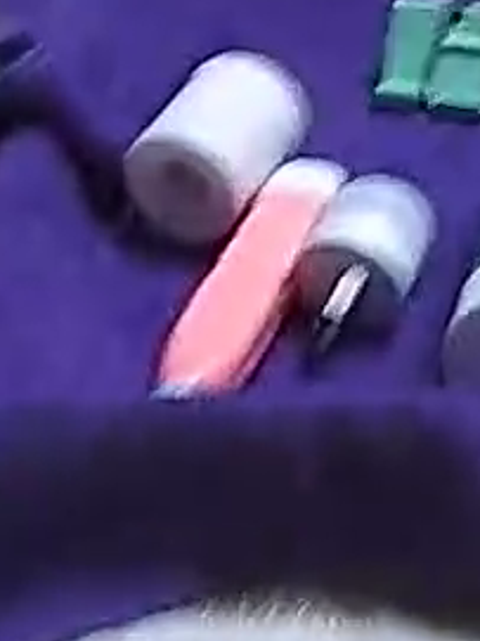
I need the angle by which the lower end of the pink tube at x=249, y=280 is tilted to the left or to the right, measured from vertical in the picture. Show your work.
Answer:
Ends: lower x=183, y=406; upper x=317, y=155
Result: 28° to the left
